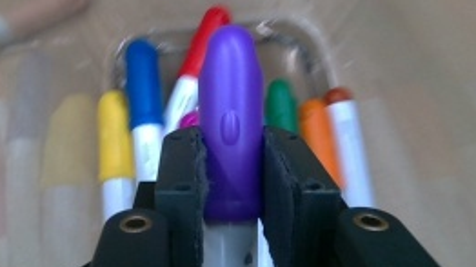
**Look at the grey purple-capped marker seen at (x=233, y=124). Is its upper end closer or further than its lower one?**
further

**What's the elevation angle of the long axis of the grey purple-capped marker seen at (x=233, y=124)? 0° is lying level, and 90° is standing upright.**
7°

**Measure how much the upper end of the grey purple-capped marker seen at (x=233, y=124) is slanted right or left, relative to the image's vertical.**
left by 1°

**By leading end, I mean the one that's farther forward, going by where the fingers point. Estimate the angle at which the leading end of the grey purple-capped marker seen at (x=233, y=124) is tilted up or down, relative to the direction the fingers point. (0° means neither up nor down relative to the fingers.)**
up by 50°

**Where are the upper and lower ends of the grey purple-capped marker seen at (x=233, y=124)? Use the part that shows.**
(x=231, y=26) and (x=234, y=221)

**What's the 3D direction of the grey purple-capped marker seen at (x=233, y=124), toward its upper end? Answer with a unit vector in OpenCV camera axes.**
(-0.02, -0.93, 0.36)

